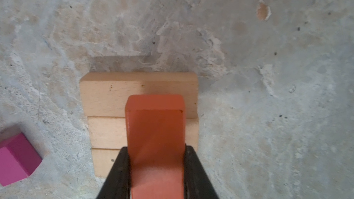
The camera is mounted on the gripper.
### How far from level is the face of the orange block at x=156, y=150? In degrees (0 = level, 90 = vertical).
8°

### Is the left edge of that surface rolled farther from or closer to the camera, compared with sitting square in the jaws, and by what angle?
Farther from the camera by 1°

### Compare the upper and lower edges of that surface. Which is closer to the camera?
The upper edge

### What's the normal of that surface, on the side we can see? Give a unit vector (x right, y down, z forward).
x=0.09, y=0.38, z=-0.92

